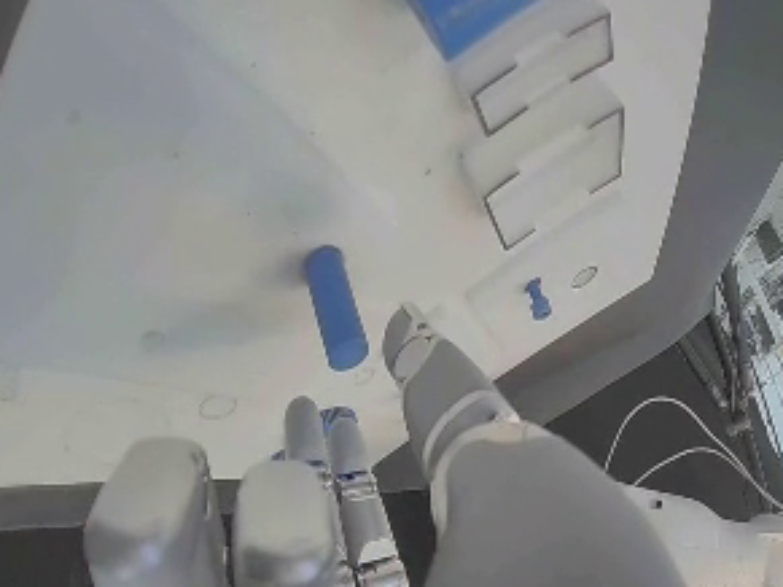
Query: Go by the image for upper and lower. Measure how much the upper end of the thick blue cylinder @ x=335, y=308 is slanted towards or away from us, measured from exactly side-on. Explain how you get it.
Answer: Ends: upper x=318, y=248; lower x=352, y=367
Axis, lower to upper (right, down, forward): (-0.33, -0.74, 0.59)
Result: away by 38°
